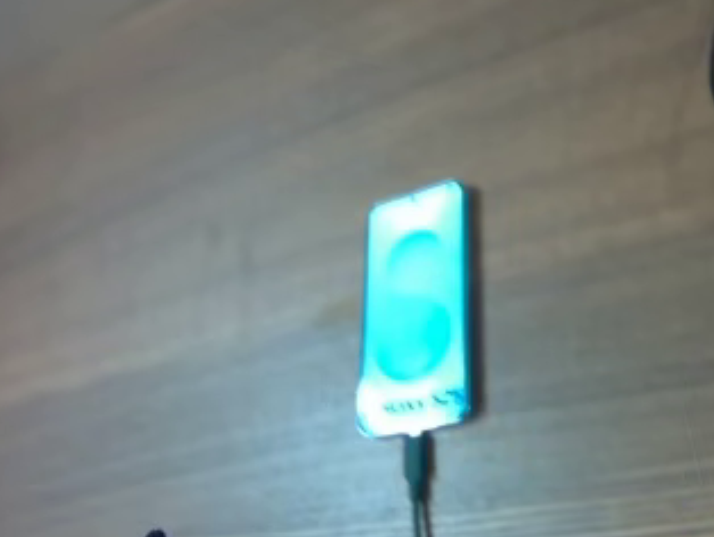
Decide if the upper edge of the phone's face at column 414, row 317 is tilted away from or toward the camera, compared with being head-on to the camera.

away

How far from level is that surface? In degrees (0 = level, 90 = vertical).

3 deg

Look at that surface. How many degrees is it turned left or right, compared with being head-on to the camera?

37 deg left

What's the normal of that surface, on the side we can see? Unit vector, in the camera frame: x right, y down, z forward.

x=-0.62, y=-0.39, z=-0.68

